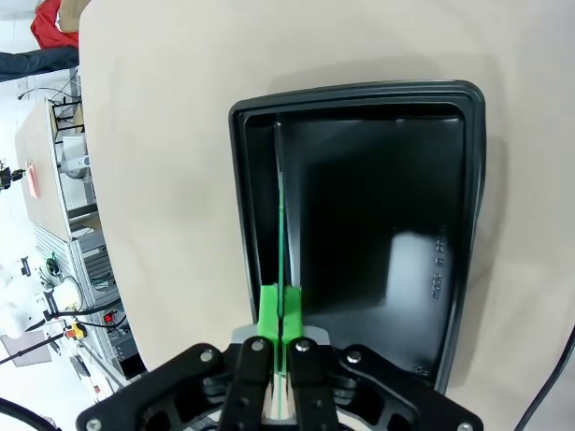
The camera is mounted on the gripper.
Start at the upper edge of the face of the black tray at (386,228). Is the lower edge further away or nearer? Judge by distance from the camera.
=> further away
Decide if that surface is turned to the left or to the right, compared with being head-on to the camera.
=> to the left
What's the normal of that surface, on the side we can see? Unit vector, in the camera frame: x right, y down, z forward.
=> (-0.60, 0.26, -0.76)
